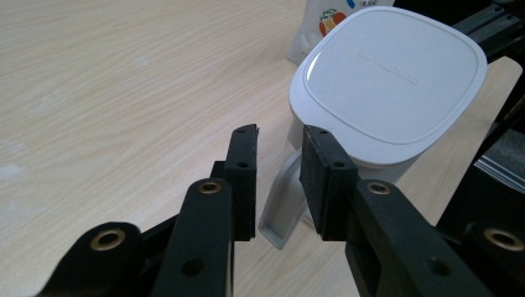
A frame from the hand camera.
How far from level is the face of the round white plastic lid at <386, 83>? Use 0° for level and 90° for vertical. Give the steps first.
Normal (right, down, forward): [-0.21, -0.39, -0.90]
Up: [0.10, -0.60, -0.79]
Result: 23 deg

